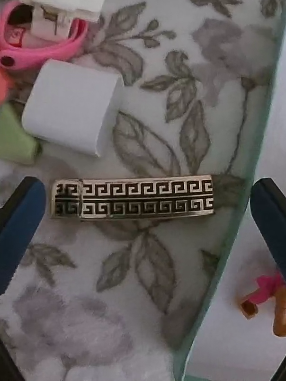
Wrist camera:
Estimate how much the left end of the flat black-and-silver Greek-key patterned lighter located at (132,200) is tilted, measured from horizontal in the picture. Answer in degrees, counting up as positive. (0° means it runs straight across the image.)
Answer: -1
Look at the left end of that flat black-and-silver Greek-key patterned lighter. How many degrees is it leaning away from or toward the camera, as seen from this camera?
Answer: 4 deg away from the camera
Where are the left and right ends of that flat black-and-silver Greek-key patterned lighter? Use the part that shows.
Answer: (49,200) and (214,196)
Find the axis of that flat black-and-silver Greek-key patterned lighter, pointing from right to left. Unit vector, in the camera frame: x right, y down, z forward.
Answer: x=-1.00, y=0.04, z=0.02
